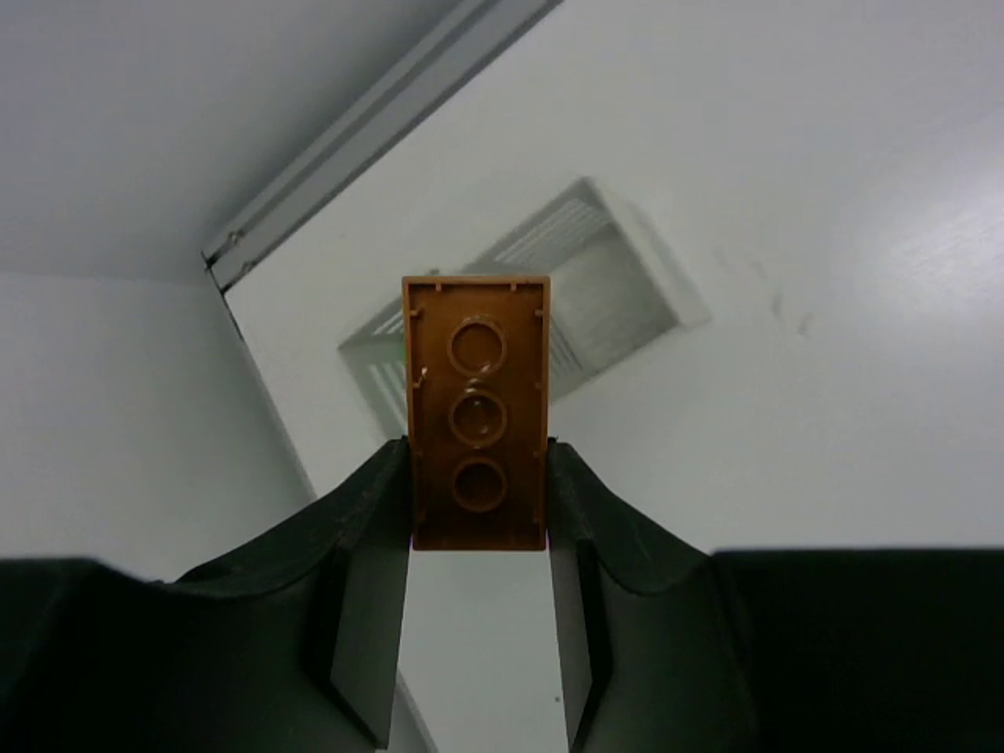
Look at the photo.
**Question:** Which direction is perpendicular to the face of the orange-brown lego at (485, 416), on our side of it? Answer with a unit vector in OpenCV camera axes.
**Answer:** [-0.02, 0.13, -0.99]

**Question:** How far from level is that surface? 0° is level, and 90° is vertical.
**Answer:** 24 degrees

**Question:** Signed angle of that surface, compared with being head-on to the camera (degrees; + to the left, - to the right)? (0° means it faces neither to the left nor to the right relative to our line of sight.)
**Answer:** 3

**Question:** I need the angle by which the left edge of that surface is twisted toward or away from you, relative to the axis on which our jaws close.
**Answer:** Away from me by 1 degree

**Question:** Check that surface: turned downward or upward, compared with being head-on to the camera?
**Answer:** Downward

